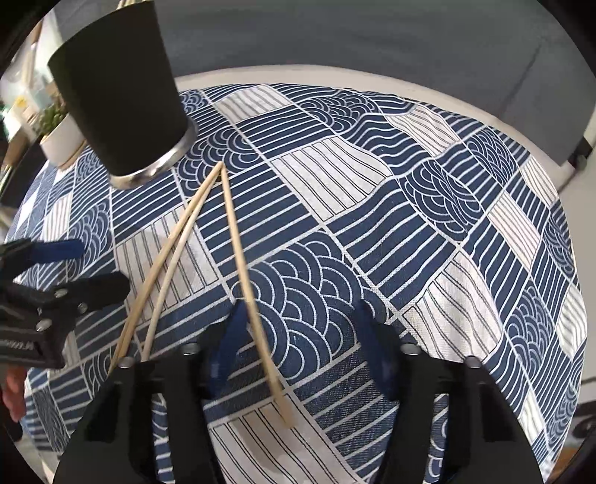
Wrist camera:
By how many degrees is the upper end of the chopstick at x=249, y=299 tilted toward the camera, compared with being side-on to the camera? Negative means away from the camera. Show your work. Ends: upper x=223, y=166; lower x=289, y=428
Axis, lower to upper (right, down, forward): (-0.30, -0.85, 0.44)
Result: -22
